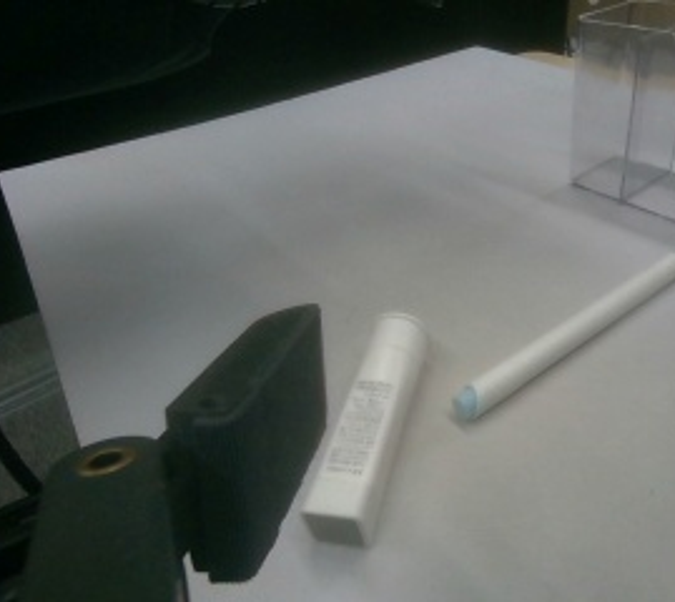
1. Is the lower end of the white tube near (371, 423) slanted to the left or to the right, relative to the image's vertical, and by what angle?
Left by 19°
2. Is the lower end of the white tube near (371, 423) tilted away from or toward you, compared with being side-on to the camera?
Toward
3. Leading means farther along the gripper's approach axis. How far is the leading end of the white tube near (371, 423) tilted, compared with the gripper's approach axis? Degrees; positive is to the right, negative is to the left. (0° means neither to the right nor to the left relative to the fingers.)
11
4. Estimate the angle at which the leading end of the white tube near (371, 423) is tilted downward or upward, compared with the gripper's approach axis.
Up by 24°
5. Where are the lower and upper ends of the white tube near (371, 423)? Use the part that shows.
(330, 543) and (407, 315)
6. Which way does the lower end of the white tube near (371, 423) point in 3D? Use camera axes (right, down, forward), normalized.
[-0.32, 0.66, -0.68]
